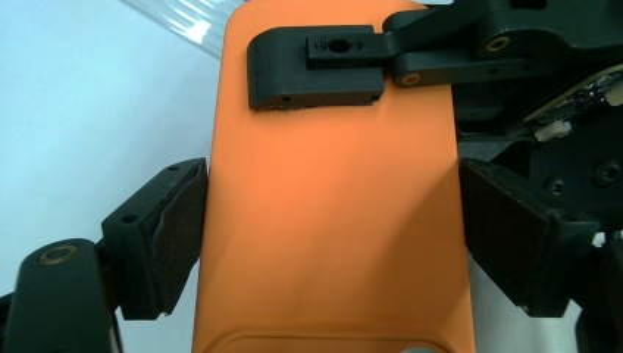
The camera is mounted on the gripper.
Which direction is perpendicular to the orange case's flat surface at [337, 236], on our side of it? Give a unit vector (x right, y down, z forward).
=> x=0.01, y=-0.27, z=-0.96
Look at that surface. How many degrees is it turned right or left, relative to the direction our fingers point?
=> 1° right
